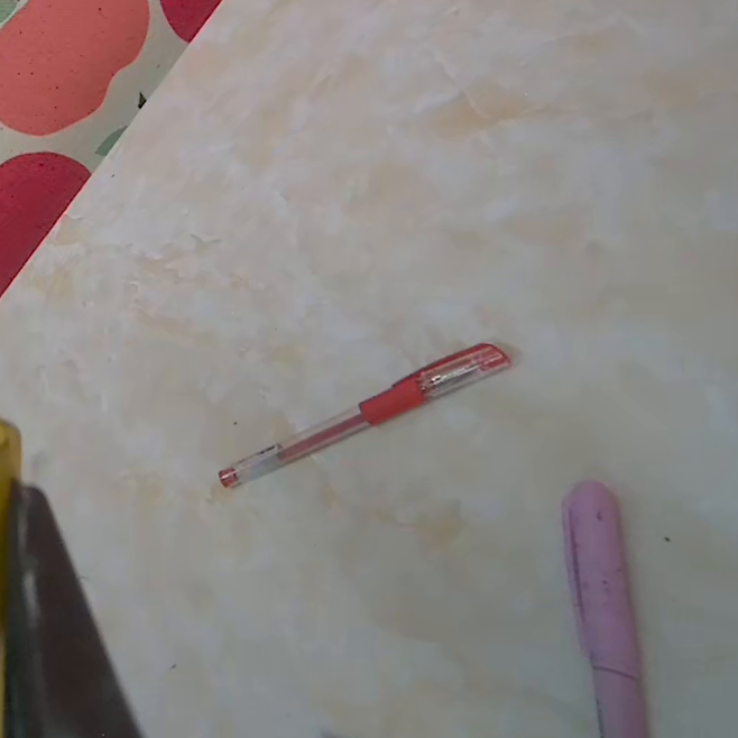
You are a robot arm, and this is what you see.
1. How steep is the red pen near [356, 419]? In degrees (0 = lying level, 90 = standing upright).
1 deg
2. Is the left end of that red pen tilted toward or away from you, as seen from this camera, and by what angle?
17 deg away
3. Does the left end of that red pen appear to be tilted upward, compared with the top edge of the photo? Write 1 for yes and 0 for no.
0
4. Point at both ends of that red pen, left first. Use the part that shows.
[221, 483] and [502, 348]
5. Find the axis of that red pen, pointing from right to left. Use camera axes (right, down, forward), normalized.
[-0.84, 0.48, 0.25]
